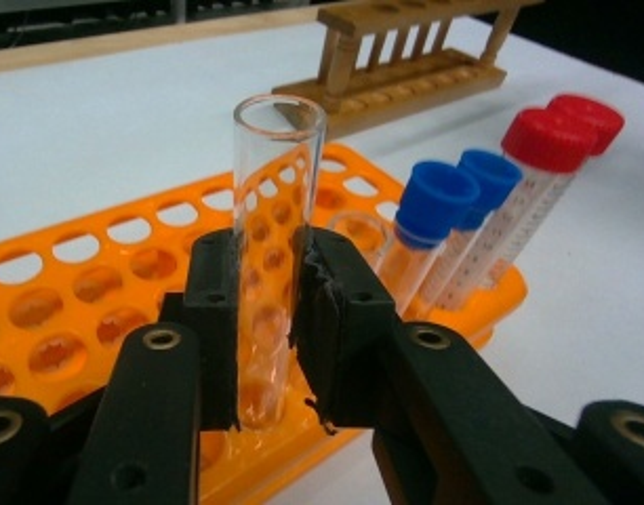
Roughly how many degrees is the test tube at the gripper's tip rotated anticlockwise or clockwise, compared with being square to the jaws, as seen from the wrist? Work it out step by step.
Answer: Ends: lower column 258, row 429; upper column 277, row 95
Axis, upper to lower (right, down, forward): [-0.10, 0.88, 0.46]
Fingers: [-0.20, -0.30, 0.93]
Result: 0 deg.
